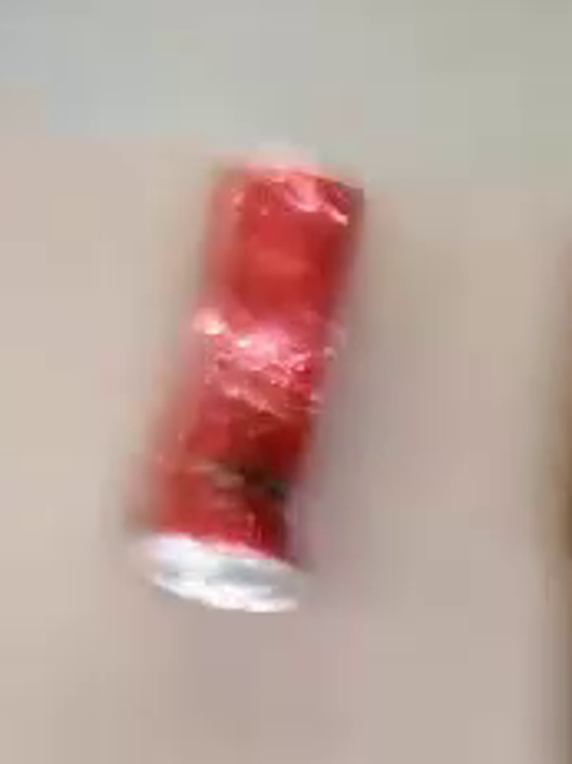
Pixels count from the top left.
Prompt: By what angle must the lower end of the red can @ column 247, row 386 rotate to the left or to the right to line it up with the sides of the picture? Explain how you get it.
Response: Ends: lower column 210, row 607; upper column 298, row 168
Result: turn it 11° to the right

